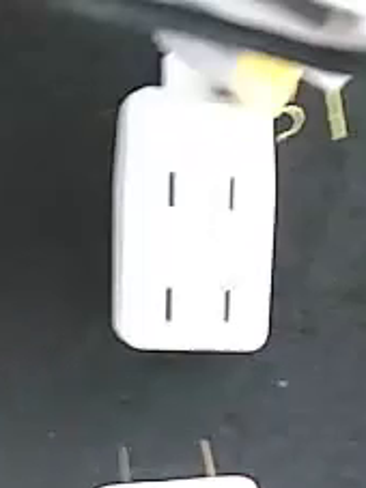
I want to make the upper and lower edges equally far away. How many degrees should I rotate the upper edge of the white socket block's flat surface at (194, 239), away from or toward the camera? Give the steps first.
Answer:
Normal (right, down, forward): [0.20, 0.06, -0.98]
Result: turn it away from the camera by 3 deg
